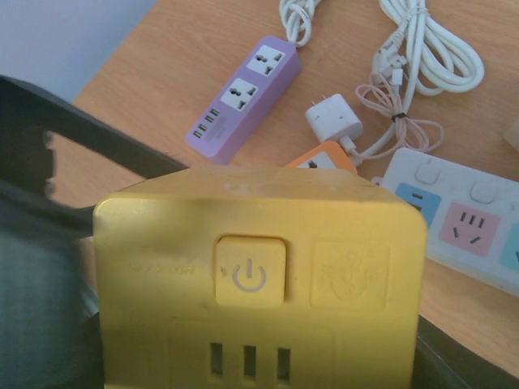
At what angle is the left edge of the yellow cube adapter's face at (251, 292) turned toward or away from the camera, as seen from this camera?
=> away by 5°
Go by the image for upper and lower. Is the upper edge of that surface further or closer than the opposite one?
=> closer
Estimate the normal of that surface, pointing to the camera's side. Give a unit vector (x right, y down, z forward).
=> [-0.06, 0.15, -0.99]
